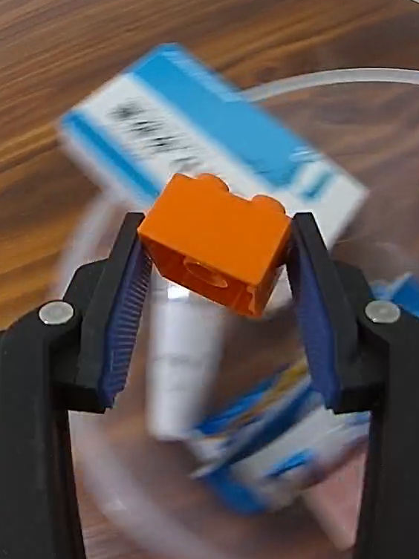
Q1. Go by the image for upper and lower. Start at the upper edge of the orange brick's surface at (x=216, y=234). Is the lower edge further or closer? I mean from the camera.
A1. Closer.

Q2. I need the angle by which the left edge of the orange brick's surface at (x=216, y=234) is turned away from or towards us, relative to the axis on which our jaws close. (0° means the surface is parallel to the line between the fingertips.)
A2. 4° away.

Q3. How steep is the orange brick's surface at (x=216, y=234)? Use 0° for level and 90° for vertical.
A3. 14°.

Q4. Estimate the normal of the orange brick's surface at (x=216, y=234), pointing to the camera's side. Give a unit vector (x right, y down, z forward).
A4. (-0.07, -0.35, -0.94)

